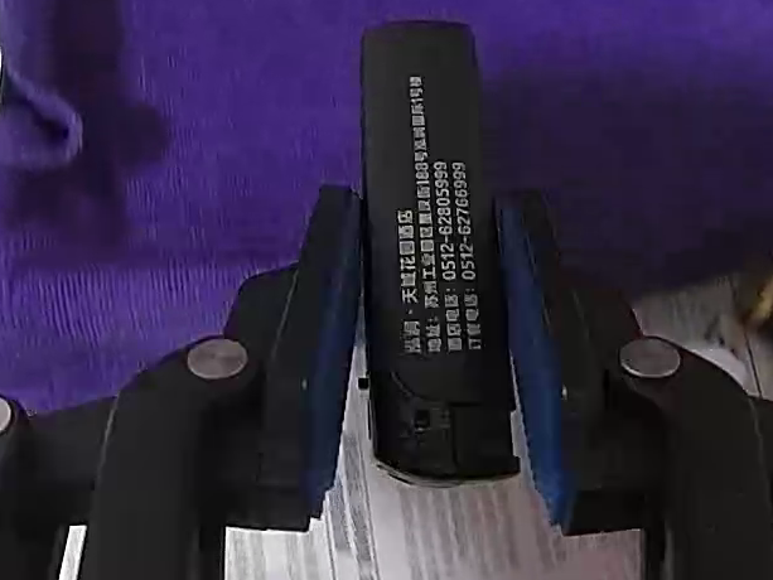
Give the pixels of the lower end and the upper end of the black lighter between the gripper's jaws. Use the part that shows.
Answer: (449, 484) and (413, 20)
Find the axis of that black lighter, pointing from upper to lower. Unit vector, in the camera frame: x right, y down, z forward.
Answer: x=0.05, y=0.97, z=-0.23
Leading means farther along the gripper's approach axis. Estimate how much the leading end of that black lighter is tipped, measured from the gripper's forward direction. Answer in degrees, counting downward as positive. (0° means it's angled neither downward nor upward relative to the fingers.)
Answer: -41
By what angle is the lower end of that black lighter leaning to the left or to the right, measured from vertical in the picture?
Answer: right by 4 degrees
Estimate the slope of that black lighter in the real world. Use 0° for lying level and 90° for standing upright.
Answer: 3 degrees
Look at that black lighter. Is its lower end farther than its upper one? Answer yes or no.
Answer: no
